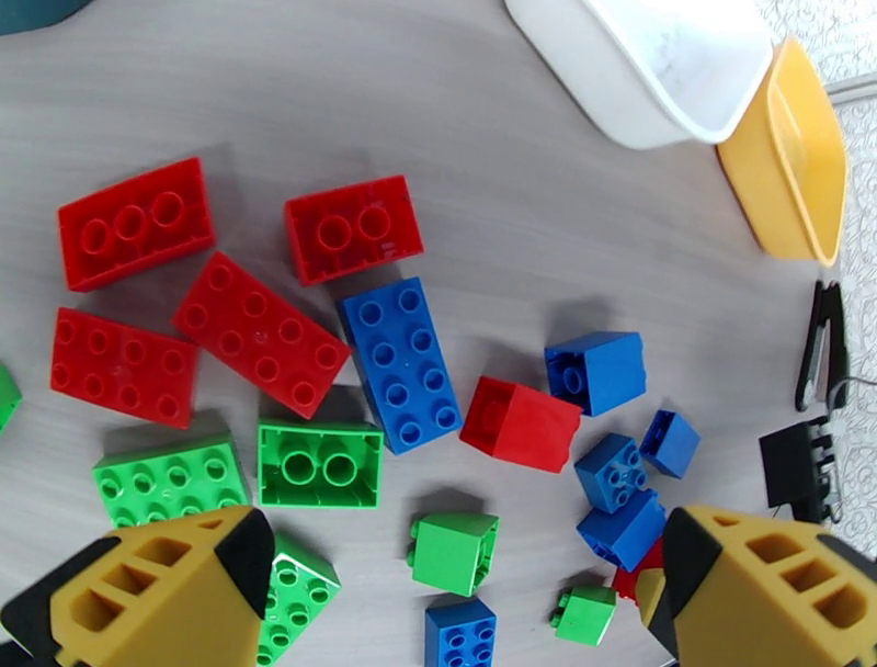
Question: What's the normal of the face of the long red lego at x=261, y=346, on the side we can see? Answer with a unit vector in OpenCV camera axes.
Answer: (0.39, 0.00, -0.92)

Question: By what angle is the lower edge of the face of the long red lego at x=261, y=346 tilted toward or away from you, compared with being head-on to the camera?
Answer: 2° away

